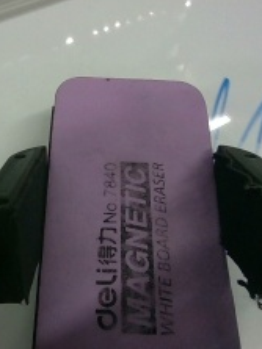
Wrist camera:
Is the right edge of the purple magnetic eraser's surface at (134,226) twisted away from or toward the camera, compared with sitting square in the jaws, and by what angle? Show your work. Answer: Normal (right, down, forward): x=0.13, y=-0.40, z=-0.91
Line between the fingertips: x=1.00, y=0.00, z=0.09
Result: 3 deg away from the camera.
